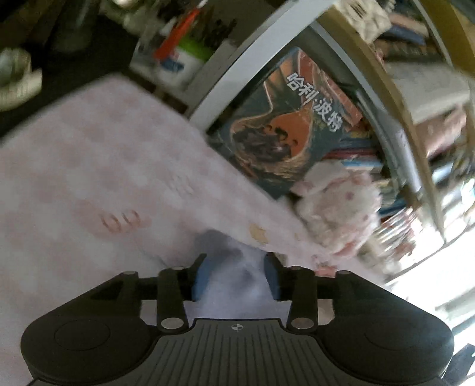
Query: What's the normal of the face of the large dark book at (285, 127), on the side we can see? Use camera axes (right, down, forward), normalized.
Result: (-0.09, 0.37, -0.93)
